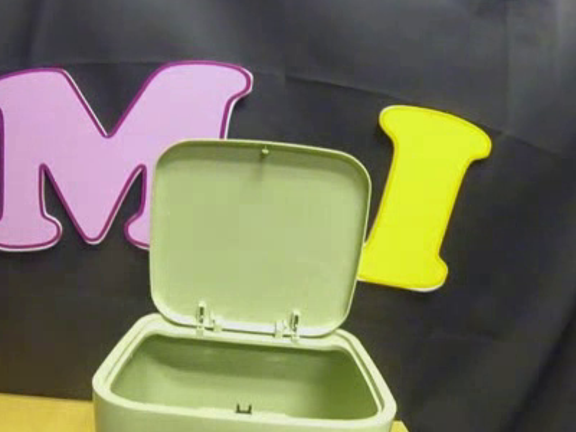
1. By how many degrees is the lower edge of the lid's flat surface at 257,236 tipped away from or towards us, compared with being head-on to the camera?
away by 9°
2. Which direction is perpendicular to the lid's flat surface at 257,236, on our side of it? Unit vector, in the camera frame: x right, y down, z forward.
[0.03, 0.11, -0.99]
